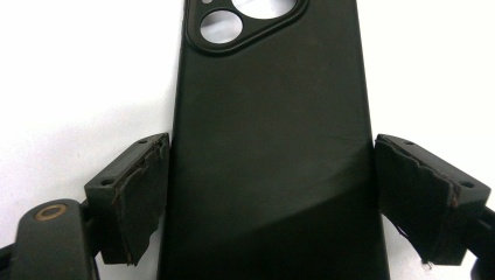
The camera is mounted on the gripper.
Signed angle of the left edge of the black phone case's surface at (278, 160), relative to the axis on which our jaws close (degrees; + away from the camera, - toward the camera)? 2
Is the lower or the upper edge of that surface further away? Upper
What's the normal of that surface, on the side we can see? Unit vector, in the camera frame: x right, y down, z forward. x=-0.03, y=-0.22, z=-0.97
